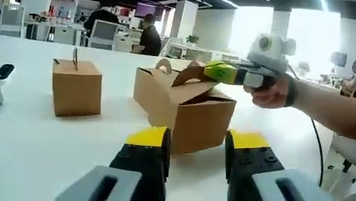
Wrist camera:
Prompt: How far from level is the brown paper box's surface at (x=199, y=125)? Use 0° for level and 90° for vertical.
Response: 89 degrees

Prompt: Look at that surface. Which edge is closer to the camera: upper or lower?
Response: Upper

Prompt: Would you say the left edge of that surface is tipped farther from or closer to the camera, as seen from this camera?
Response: Closer

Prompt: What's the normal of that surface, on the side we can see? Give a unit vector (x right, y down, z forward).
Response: (0.43, 0.42, -0.80)

